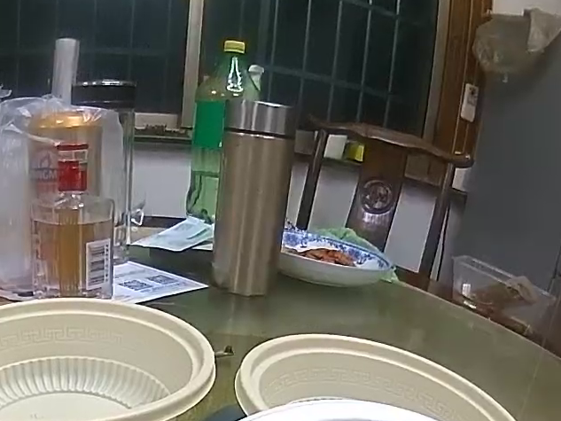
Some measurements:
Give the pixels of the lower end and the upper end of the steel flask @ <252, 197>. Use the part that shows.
<239, 296> and <263, 101>

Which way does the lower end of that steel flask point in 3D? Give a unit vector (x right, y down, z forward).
[-0.16, 0.98, 0.15]

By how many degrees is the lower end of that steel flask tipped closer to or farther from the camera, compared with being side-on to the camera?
8 degrees farther

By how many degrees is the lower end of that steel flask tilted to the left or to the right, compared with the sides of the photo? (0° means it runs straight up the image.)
7 degrees left

